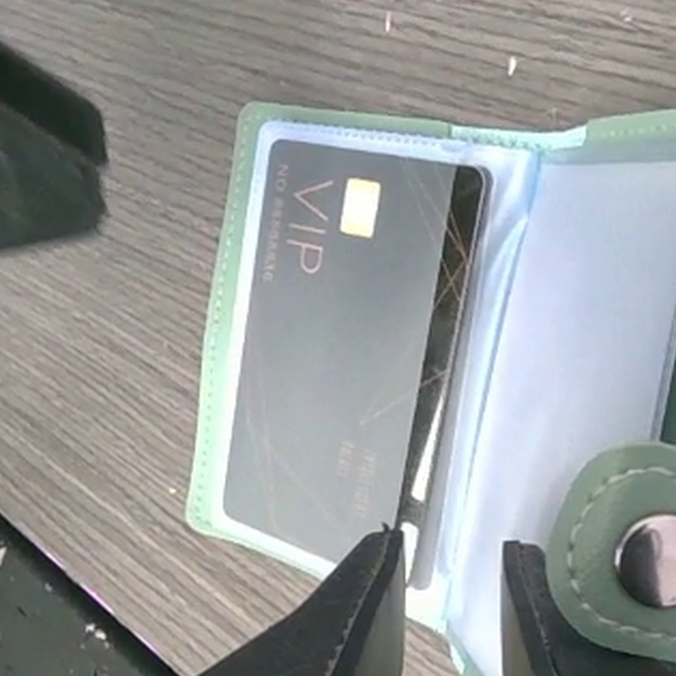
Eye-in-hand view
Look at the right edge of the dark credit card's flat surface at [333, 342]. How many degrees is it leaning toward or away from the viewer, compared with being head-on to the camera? 41 degrees toward.
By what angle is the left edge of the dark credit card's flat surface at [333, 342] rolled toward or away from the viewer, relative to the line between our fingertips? 33 degrees away.
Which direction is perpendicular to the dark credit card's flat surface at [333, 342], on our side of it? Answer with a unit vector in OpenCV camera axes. (-0.65, -0.01, -0.76)
